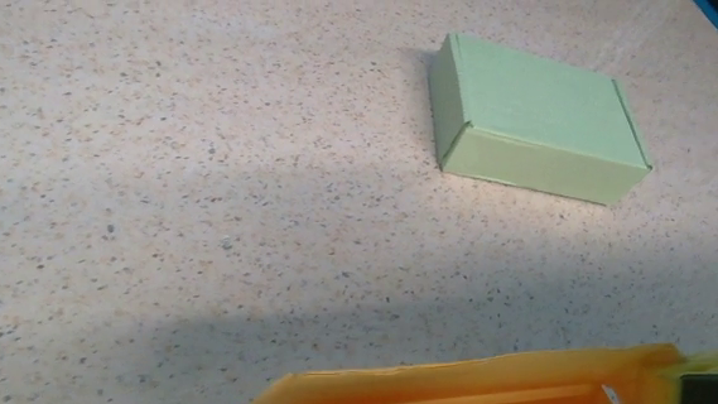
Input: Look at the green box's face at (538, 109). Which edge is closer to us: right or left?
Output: Left.
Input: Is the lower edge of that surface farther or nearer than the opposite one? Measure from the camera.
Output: Nearer.
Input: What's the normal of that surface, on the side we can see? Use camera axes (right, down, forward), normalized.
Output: [0.30, -0.61, -0.73]
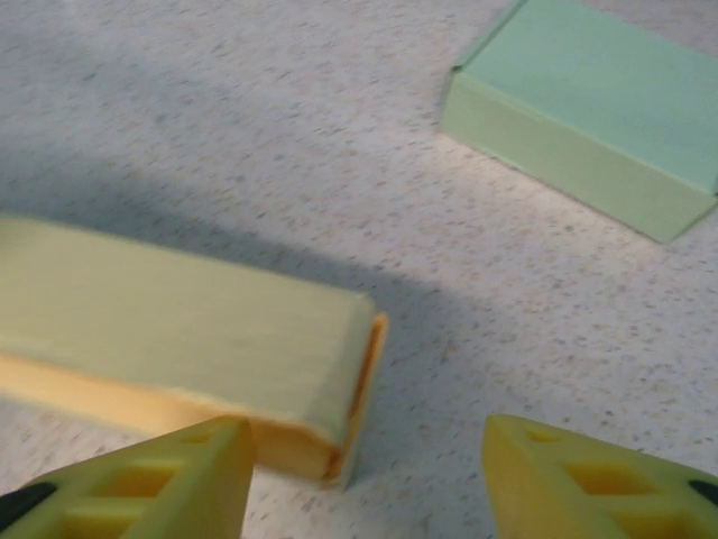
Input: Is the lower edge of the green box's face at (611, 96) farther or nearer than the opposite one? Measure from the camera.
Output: Nearer.
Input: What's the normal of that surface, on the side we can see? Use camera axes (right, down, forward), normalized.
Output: [0.01, -0.45, -0.89]
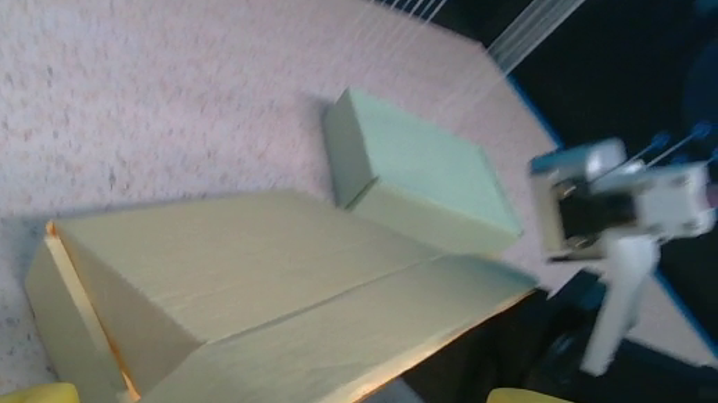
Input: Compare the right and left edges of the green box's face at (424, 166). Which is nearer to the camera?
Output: Left.
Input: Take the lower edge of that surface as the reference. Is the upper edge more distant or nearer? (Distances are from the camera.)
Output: More distant.
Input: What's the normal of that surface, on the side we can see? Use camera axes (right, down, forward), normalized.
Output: [0.58, -0.59, -0.55]
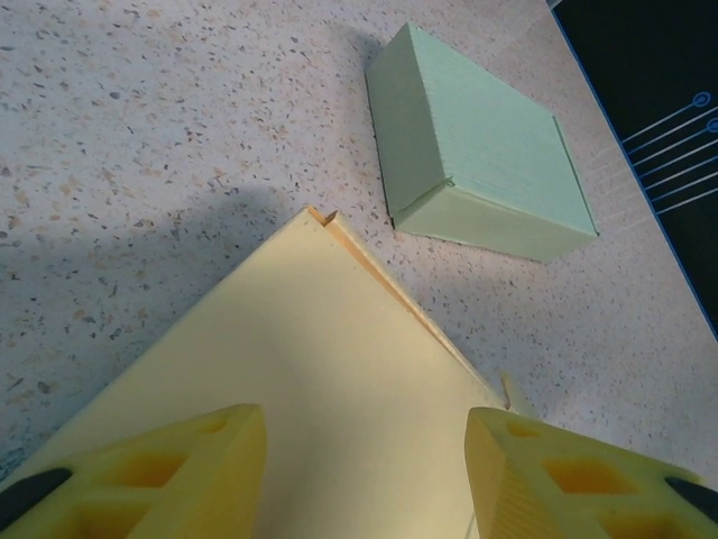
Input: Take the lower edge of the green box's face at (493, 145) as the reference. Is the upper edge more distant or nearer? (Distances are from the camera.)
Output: More distant.
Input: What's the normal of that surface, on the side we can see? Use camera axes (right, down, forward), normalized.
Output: [0.59, -0.35, -0.73]
